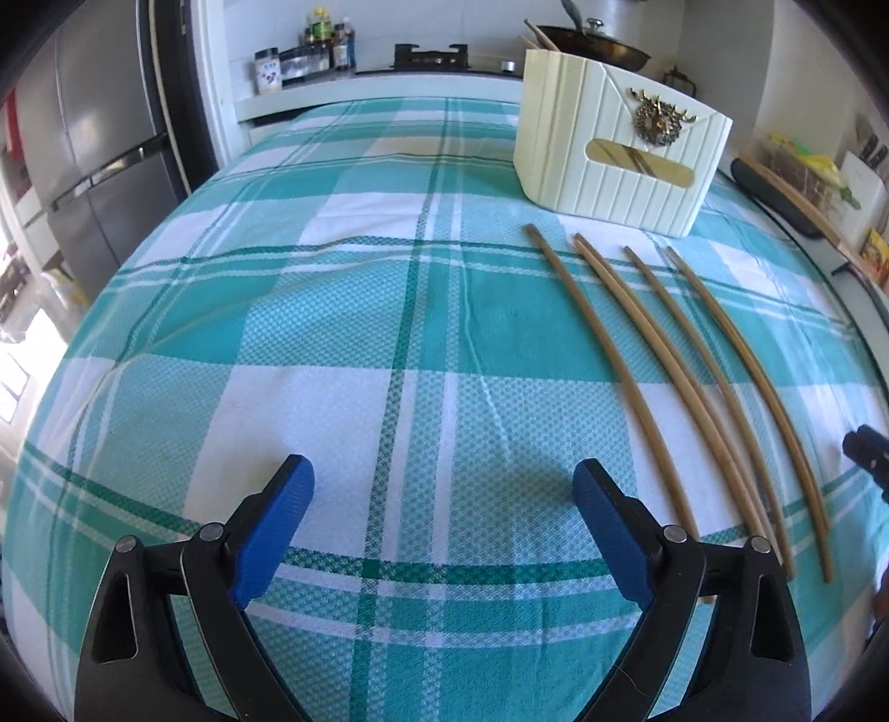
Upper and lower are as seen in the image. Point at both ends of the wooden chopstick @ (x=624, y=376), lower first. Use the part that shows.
(x=692, y=540) and (x=528, y=223)
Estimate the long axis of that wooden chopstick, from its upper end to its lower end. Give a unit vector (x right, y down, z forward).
x=0.20, y=0.79, z=-0.58
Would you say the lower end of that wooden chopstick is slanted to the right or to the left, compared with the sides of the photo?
right
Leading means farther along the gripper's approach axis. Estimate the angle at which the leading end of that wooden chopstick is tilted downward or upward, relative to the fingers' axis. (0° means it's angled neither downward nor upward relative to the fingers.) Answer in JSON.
{"direction": "up", "degrees": 39}
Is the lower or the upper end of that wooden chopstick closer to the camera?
the lower end
